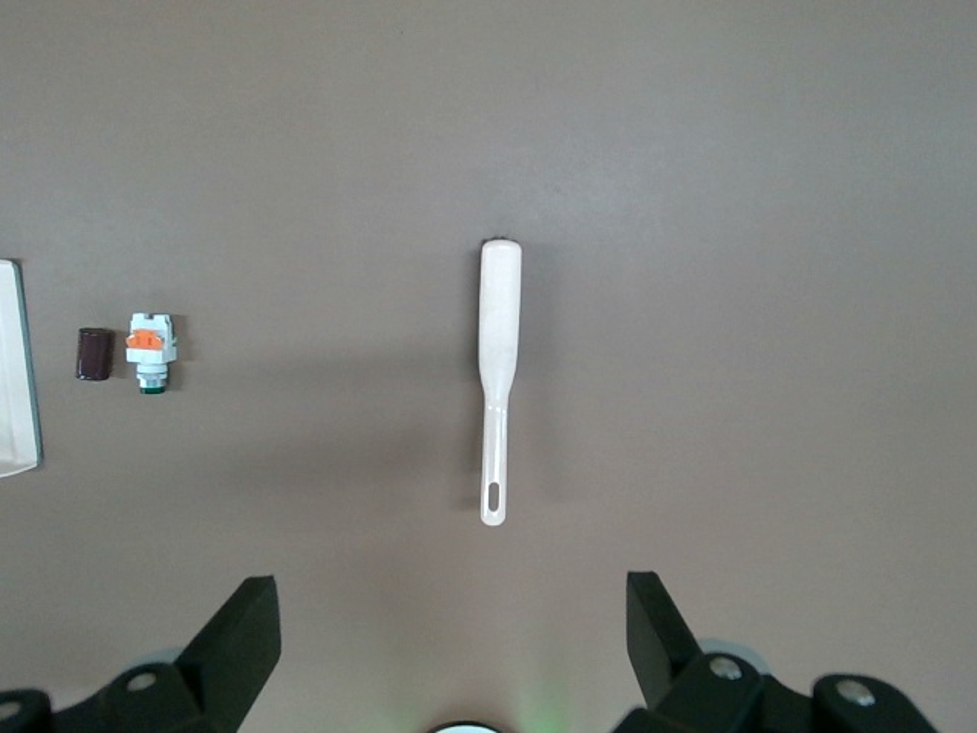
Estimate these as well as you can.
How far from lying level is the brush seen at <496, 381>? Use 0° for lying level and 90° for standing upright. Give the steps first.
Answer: Ends: upper <499, 238>; lower <493, 526>
Axis, lower to upper (right, down, forward): [0.02, -0.99, -0.15]
Up: [-0.01, 0.19, -0.98]
Result: 2 degrees
